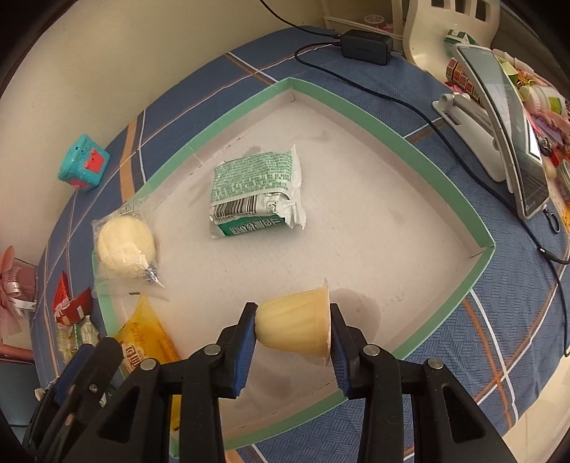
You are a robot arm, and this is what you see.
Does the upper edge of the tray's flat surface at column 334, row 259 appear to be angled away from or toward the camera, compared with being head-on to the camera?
away
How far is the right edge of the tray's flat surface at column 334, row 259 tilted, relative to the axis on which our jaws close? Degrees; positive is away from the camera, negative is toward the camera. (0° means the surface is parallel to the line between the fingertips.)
-13
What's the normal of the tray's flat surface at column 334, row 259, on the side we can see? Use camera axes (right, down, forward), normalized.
x=-0.25, y=-0.33, z=-0.91
